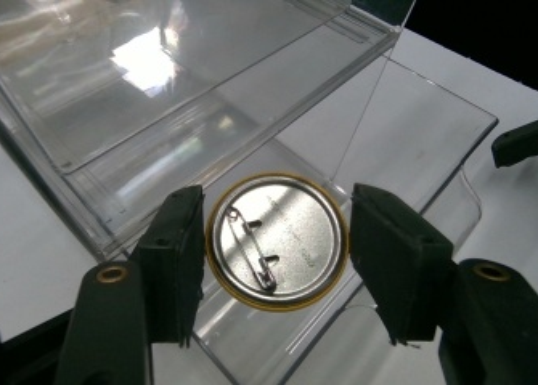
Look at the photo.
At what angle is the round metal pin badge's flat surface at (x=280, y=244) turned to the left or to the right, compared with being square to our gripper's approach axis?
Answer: 1° right
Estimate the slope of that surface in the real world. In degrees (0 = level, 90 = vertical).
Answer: 12°
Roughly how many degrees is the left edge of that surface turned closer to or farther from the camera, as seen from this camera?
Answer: 7° closer
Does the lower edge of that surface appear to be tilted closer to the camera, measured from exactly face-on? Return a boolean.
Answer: True
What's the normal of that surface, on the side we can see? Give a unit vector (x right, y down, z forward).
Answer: [0.09, -0.37, -0.93]
